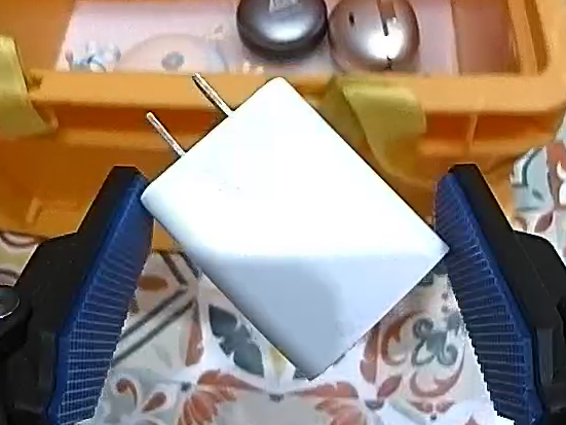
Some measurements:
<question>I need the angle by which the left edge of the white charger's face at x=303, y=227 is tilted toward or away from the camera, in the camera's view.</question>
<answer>2 degrees away</answer>
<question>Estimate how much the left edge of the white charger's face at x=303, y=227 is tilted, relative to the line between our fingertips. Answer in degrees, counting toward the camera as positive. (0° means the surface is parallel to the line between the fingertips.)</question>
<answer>-3</answer>
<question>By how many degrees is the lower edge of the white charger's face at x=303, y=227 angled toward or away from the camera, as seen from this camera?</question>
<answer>6 degrees toward</answer>
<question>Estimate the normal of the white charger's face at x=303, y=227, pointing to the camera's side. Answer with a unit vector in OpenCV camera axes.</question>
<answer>x=-0.06, y=-0.13, z=-0.99</answer>
